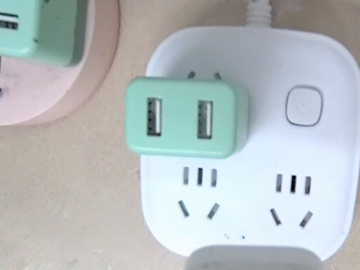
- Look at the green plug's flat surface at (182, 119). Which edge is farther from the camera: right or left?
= The left edge
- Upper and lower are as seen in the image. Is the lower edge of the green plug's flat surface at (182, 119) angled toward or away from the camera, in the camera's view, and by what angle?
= Away from the camera by 3 deg
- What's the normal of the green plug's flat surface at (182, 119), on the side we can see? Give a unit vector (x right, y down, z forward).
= [-0.21, 0.07, -0.98]
